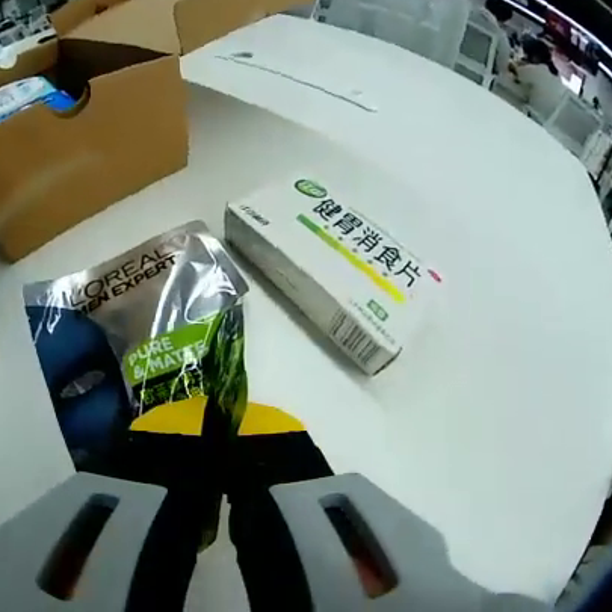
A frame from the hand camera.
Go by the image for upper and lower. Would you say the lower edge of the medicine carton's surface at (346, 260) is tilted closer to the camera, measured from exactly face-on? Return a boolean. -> True
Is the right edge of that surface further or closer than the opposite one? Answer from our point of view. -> Further
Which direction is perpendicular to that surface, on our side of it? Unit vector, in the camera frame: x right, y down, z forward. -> [0.21, -0.51, -0.84]
